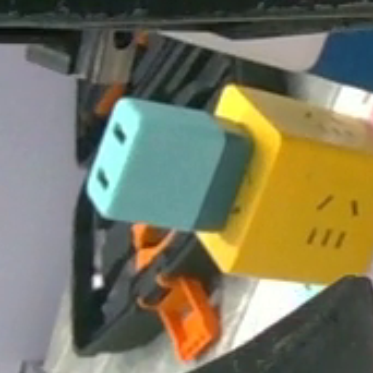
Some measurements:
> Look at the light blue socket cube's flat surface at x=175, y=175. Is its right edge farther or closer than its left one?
Farther.
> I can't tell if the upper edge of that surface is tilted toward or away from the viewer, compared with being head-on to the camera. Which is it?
Toward the viewer.
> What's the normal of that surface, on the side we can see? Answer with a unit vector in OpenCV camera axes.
x=0.31, y=0.29, z=-0.90
